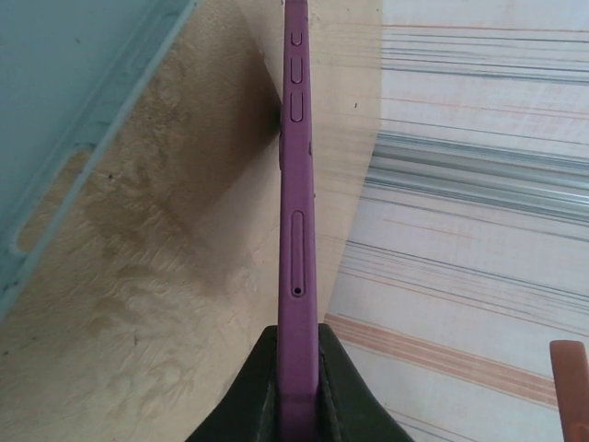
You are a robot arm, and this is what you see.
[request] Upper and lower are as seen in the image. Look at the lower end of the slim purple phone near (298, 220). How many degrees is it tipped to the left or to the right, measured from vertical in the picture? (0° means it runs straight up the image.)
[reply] 0 degrees
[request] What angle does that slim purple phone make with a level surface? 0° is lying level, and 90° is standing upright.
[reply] 19 degrees
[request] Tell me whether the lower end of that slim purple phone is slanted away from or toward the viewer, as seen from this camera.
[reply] toward the viewer
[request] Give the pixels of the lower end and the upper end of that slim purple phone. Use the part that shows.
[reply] (297, 441) and (298, 0)
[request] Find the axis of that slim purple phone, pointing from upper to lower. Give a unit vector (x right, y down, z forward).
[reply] x=-0.01, y=0.90, z=-0.44
